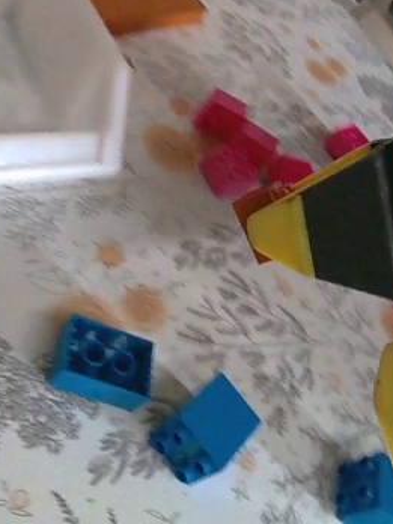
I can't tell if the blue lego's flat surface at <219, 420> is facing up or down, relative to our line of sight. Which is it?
Up
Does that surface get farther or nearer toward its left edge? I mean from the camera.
Nearer
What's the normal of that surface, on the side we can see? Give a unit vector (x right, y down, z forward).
[0.51, -0.49, -0.71]
